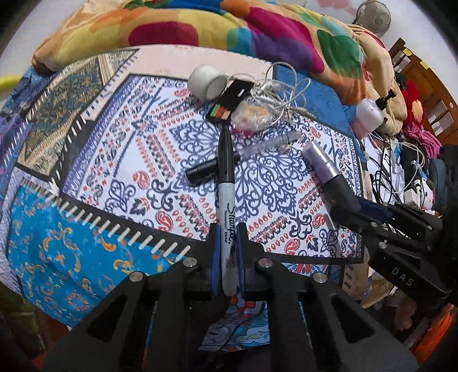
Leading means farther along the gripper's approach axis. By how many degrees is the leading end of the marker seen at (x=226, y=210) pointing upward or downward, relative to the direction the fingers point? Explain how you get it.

Ends: upper (x=224, y=124); lower (x=229, y=295)
Axis, lower to upper (right, down, forward): x=-0.03, y=-0.95, z=0.31
Fingers: x=-0.01, y=-0.27, z=0.96
Result: upward by 56 degrees

